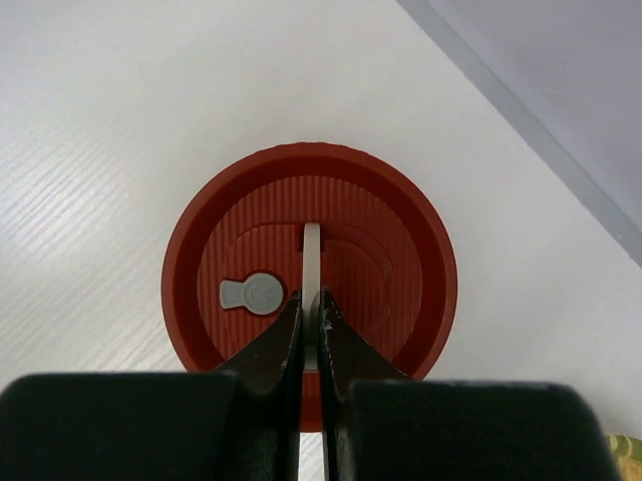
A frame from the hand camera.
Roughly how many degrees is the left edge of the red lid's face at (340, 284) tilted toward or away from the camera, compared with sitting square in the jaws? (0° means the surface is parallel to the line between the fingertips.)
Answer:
Toward by 3 degrees.
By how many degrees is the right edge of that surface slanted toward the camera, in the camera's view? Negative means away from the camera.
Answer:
-7
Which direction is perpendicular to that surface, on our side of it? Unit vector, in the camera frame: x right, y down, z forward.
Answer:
[0.07, 0.01, -1.00]
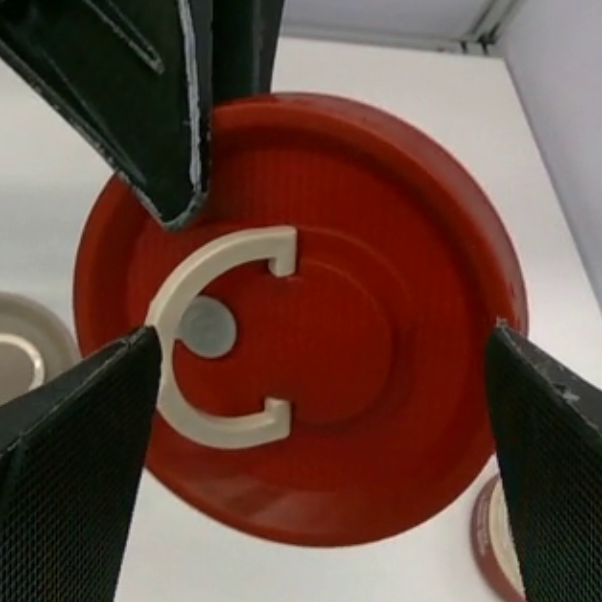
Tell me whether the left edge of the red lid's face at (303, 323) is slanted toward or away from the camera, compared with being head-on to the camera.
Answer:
Away.
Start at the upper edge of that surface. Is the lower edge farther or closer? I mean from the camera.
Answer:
Farther.
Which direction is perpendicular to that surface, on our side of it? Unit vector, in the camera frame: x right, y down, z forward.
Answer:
[-0.27, 0.28, -0.92]
